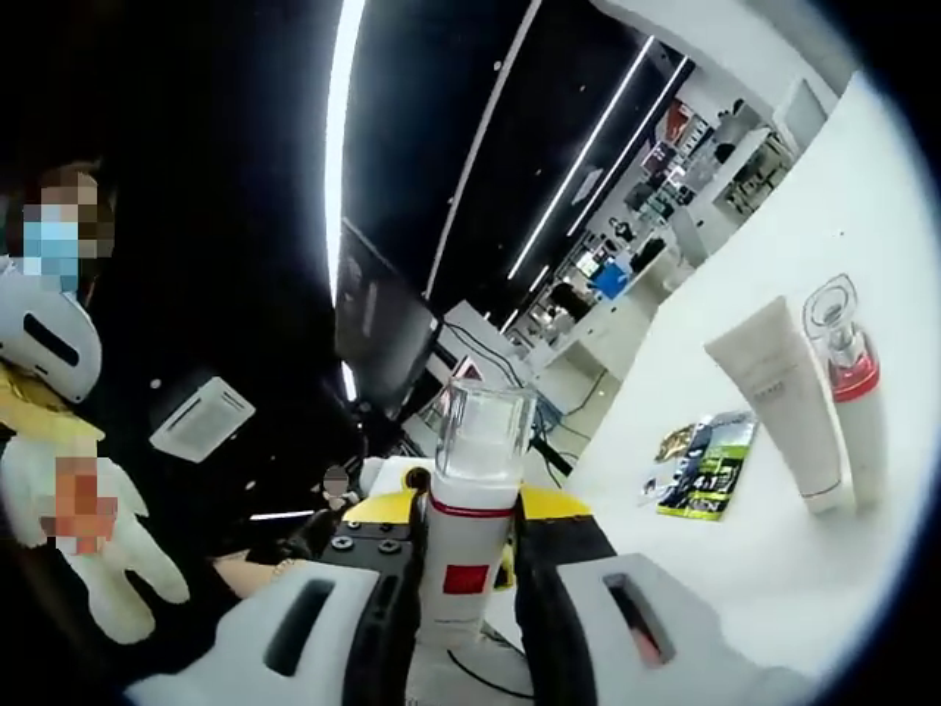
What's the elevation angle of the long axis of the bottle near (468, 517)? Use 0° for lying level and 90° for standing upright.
36°
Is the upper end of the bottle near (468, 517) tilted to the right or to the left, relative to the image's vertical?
To the right
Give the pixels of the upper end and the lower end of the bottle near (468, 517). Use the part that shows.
(489, 383) and (444, 647)
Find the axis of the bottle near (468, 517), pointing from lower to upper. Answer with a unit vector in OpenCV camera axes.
[0.14, -0.99, 0.04]
